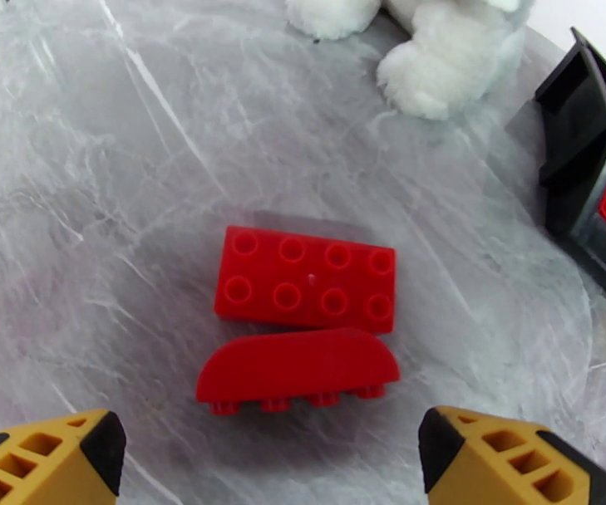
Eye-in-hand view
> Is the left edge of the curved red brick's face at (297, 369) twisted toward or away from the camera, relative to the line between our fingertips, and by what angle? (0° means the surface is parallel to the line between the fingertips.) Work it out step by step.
Normal (right, down, forward): x=0.14, y=-0.26, z=-0.95
Line between the fingertips: x=1.00, y=0.01, z=0.09
Result: 3° toward the camera
